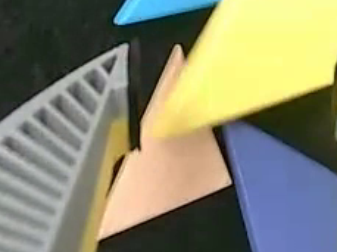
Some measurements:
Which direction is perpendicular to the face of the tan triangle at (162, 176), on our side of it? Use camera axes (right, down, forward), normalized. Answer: (0.13, 0.17, -0.98)
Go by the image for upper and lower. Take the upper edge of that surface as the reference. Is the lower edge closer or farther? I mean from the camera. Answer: Farther
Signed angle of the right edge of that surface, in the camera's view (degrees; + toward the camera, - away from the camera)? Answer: -7
